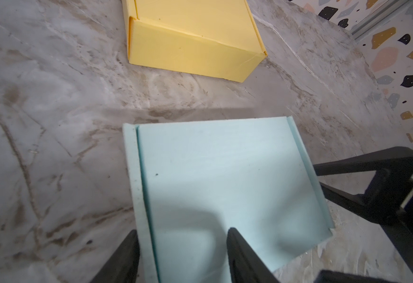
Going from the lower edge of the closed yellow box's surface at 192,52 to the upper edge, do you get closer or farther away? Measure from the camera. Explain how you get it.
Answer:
Normal (right, down, forward): (0.25, 0.91, -0.33)
Result: Closer
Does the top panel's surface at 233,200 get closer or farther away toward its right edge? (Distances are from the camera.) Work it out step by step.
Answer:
Normal (right, down, forward): (0.47, -0.35, -0.81)
Result: Farther away
